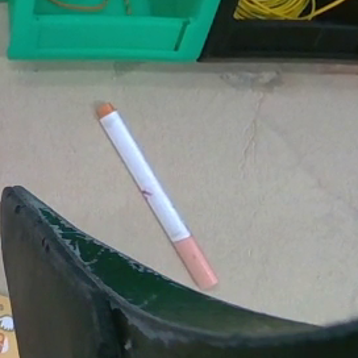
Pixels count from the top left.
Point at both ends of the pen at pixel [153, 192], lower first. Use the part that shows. [210, 287] and [101, 106]
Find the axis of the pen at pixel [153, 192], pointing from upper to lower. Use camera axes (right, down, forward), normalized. (0.48, 0.87, 0.07)
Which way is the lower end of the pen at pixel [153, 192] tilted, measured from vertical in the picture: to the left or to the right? Right
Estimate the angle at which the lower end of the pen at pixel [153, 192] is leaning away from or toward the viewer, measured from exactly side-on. Away by 4°
